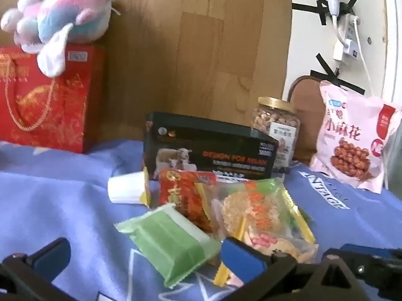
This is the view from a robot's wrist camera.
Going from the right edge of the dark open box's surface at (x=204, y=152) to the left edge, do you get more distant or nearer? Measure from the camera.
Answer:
Nearer.
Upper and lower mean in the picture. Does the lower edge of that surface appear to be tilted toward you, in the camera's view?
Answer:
No.
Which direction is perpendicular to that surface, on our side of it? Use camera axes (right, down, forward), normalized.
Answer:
x=0.17, y=0.24, z=-0.96
